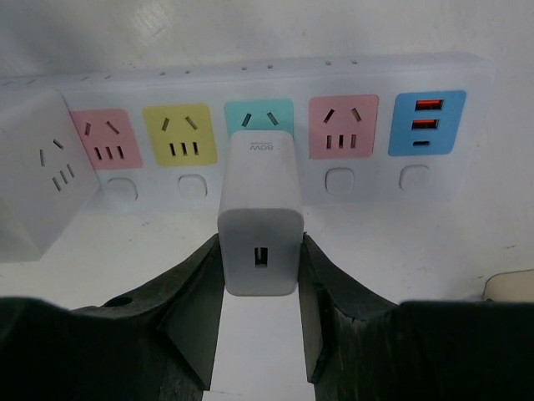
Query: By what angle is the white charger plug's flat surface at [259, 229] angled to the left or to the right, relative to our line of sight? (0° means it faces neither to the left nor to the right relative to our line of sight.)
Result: 0 degrees
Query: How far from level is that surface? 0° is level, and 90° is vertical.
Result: 4 degrees
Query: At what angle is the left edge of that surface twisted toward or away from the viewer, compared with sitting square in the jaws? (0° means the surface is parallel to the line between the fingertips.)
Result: toward the viewer by 2 degrees
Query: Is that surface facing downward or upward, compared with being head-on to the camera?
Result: downward
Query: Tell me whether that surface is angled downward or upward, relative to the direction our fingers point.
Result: upward
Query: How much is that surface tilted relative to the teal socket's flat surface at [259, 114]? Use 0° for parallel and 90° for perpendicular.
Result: 4 degrees
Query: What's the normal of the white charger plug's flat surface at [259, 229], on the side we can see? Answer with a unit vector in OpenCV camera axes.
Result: [0.02, 0.61, -0.79]
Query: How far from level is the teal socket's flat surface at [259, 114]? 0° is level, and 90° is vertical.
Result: 0 degrees
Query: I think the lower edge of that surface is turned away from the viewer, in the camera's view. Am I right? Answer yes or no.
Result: yes
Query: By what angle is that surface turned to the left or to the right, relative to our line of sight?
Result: to the left by 4 degrees
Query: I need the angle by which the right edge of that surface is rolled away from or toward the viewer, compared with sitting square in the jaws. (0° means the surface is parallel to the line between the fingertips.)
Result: toward the viewer by 1 degree
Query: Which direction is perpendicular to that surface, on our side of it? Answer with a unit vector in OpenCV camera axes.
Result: [-0.04, 0.57, -0.82]
